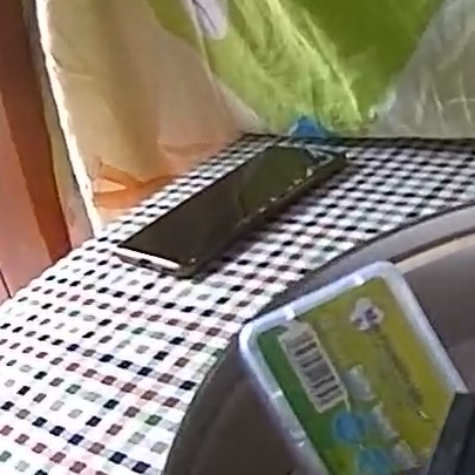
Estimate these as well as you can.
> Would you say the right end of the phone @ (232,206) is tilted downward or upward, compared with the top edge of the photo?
up
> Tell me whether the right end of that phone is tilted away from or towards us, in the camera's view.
away
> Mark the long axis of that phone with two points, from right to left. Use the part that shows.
(336,142) and (130,274)
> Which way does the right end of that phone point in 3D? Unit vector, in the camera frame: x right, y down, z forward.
(0.71, -0.47, 0.53)
